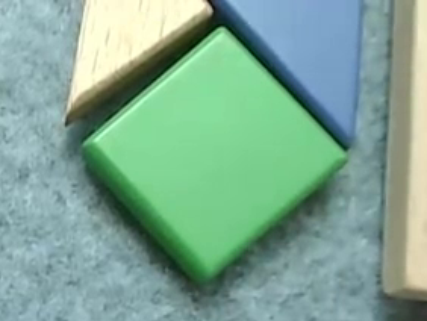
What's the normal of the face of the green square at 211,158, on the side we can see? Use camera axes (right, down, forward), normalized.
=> (0.22, -0.36, -0.91)
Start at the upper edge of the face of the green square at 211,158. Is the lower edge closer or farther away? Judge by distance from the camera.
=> Closer
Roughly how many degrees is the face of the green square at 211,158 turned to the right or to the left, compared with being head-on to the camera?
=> To the right by 14 degrees
